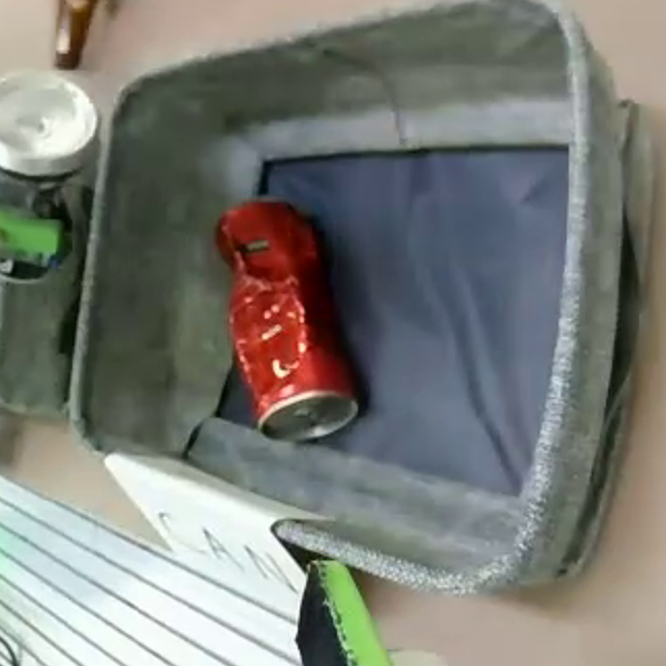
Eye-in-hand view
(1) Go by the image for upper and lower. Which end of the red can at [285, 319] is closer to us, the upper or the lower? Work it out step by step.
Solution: Ends: upper [256, 200]; lower [311, 439]
Axis, lower to upper (right, down, forward): (-0.22, -0.91, 0.34)
Result: the lower end
